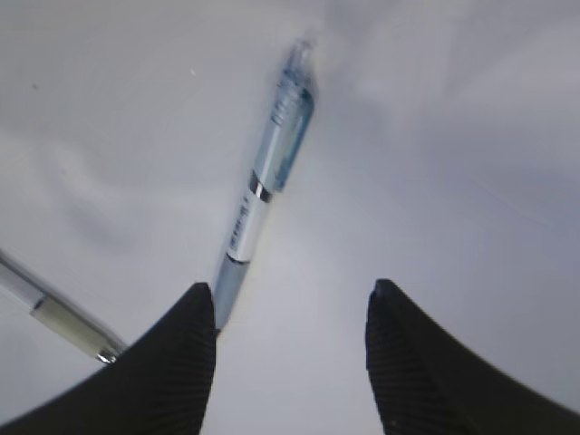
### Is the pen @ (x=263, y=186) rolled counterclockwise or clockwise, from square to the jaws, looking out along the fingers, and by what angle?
19 degrees CW

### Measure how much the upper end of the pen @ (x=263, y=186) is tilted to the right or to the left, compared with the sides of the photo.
20 degrees right

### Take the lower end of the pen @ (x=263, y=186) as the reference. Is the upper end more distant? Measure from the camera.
no

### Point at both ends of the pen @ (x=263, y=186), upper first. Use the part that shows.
(x=314, y=43) and (x=212, y=328)

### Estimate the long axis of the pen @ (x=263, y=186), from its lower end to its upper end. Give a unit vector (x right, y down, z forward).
[0.33, -0.85, -0.41]

